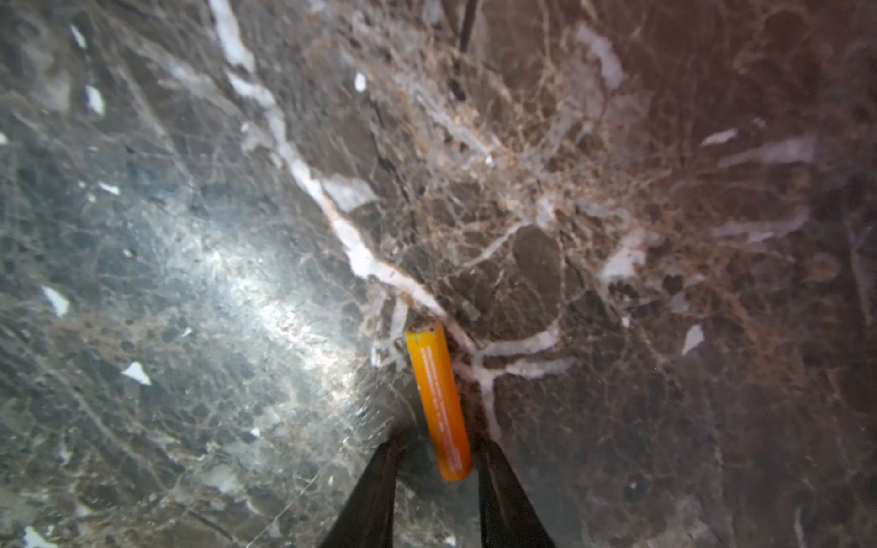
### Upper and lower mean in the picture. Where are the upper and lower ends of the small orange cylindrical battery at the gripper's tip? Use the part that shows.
(x=420, y=324) and (x=460, y=479)

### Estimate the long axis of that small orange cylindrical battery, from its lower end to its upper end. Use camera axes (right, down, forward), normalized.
(-0.25, -0.96, -0.15)

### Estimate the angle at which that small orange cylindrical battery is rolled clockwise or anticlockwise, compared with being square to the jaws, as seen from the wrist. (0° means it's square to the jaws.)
15° anticlockwise

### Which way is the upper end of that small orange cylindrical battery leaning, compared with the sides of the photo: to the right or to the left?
left

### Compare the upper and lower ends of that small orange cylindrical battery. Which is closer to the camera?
upper

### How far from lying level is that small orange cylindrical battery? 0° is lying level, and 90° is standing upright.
3°

